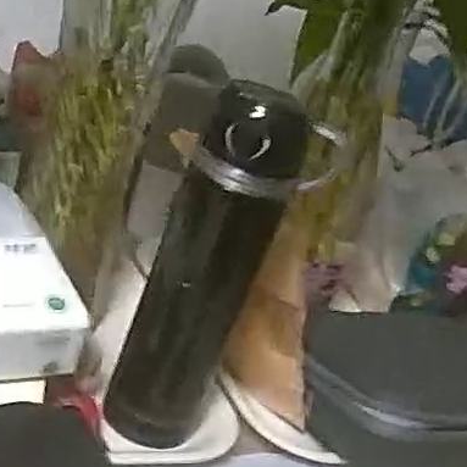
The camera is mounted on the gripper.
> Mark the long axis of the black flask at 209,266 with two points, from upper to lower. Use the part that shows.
279,89 and 137,443
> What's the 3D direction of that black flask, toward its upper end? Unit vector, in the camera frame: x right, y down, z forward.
[0.35, -0.86, -0.37]
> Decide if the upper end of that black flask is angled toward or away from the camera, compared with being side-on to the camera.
toward
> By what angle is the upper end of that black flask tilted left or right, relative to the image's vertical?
right by 22 degrees
